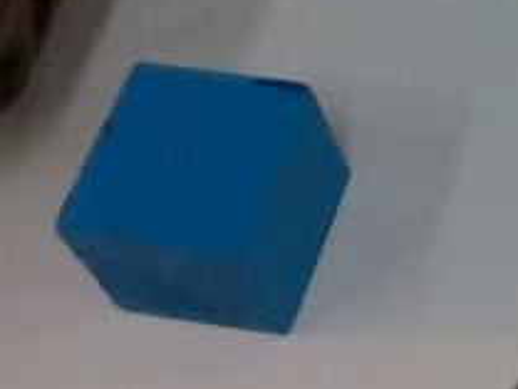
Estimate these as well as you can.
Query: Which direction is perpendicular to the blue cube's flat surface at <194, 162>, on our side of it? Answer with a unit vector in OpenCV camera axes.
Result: (-0.30, -0.46, -0.84)
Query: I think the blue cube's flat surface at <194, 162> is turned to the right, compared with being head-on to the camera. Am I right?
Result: no
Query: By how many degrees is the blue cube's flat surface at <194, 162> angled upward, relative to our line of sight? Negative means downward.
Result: 30
